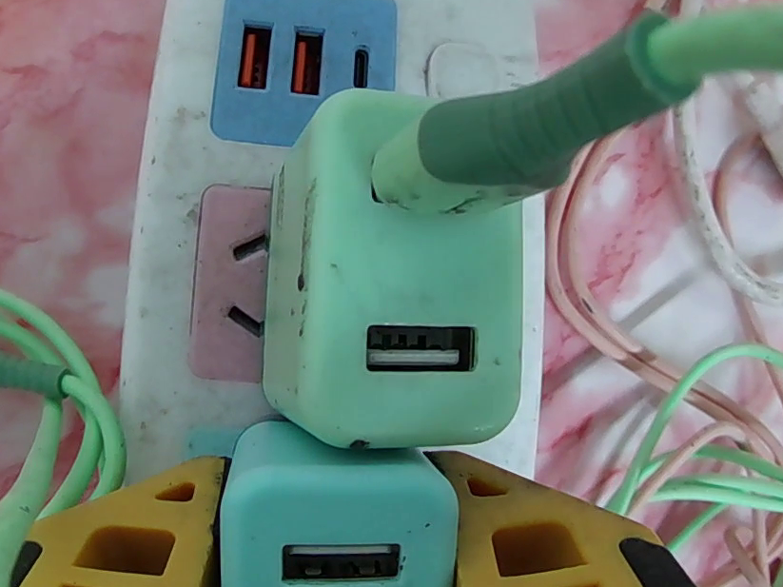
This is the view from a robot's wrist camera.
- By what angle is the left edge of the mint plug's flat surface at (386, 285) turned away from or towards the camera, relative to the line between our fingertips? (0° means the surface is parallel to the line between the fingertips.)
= towards by 6 degrees
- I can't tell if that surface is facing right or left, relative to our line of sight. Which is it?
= right
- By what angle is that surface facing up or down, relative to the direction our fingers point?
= up by 40 degrees
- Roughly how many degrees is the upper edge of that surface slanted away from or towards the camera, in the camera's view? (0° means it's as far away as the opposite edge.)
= away by 3 degrees
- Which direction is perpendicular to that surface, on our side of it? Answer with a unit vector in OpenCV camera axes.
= x=0.26, y=-0.04, z=-0.96
